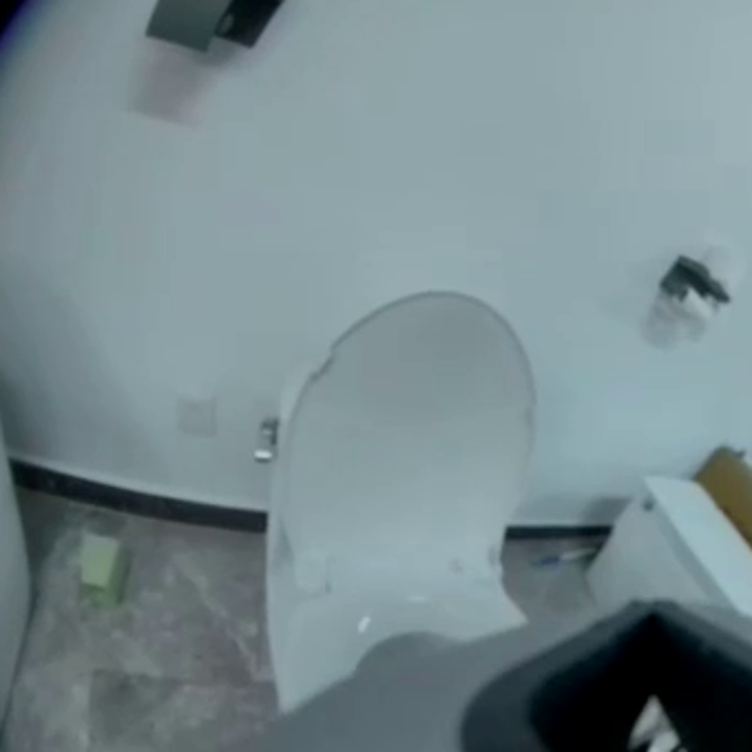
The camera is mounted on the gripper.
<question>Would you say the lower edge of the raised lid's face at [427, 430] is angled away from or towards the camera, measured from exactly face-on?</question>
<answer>away</answer>
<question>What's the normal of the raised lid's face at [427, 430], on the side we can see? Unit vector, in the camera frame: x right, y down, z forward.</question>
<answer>(0.02, 0.30, -0.95)</answer>
